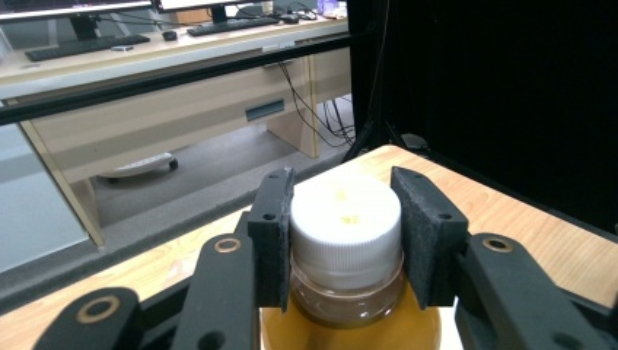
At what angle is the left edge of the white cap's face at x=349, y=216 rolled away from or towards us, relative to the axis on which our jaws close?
Away from us by 2°
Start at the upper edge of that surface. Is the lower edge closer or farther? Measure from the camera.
Closer
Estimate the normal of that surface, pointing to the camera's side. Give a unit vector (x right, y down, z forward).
[-0.03, -0.84, -0.54]
